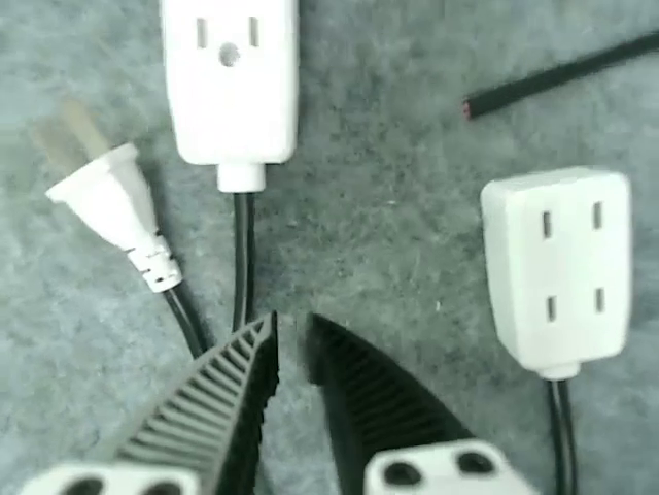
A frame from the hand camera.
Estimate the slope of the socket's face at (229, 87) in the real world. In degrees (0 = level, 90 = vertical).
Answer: 8 deg
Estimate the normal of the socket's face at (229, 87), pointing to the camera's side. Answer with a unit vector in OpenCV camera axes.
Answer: (-0.01, 0.29, -0.96)
